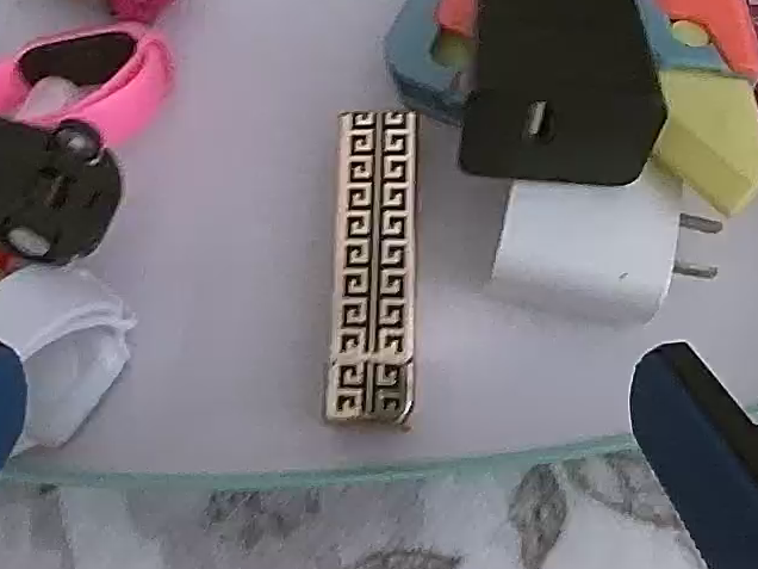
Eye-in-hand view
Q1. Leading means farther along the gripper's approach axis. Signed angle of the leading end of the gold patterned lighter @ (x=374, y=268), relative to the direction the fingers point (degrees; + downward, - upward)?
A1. -51

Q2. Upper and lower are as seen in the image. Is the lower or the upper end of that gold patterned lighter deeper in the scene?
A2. upper

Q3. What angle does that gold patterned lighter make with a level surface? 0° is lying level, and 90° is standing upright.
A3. 1°

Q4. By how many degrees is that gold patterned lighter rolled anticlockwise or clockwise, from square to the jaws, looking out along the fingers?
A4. clockwise by 4°

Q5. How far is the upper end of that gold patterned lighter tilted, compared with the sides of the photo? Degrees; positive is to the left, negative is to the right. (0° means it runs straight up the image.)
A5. -2

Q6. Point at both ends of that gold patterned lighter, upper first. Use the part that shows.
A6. (x=378, y=109) and (x=368, y=426)

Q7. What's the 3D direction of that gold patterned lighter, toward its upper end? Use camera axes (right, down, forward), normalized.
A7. x=0.03, y=-0.98, z=0.20

